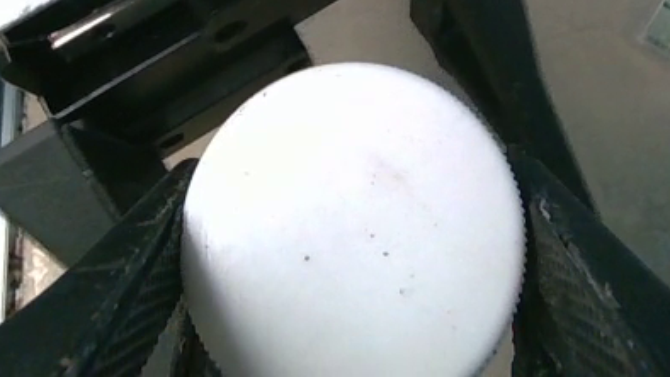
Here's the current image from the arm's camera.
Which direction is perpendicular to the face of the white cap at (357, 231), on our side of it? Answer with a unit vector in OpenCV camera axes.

(-0.02, -0.16, -0.99)

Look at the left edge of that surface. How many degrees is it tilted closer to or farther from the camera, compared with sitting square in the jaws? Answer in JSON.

{"direction": "closer", "degrees": 1}

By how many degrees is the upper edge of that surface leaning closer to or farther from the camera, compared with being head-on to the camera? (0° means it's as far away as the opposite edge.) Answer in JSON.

{"direction": "farther", "degrees": 6}

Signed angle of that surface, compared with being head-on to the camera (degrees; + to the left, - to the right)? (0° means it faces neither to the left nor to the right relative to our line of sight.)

0

